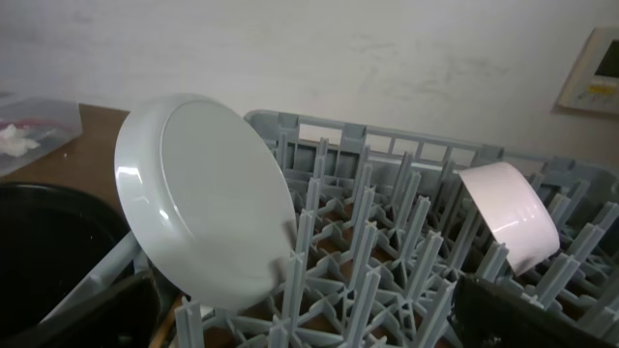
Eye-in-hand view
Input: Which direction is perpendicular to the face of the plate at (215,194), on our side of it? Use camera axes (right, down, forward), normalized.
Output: [0.84, -0.38, -0.38]
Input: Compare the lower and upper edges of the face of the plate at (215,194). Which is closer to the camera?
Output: The lower edge.
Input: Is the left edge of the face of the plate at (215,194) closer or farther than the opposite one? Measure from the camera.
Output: Closer.
